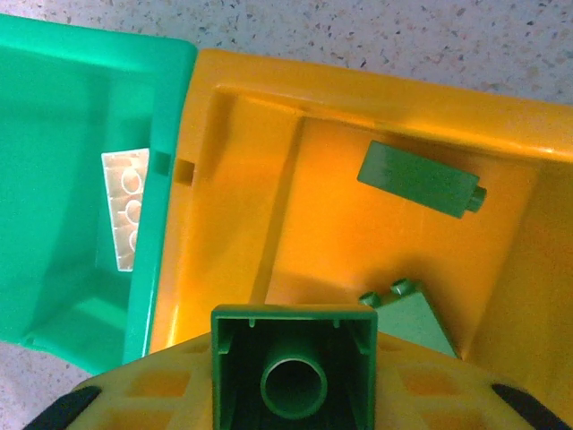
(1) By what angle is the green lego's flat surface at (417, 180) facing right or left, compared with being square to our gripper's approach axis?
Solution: 21° left.
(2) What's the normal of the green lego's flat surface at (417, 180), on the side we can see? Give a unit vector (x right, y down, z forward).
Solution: (-0.36, 0.16, -0.92)
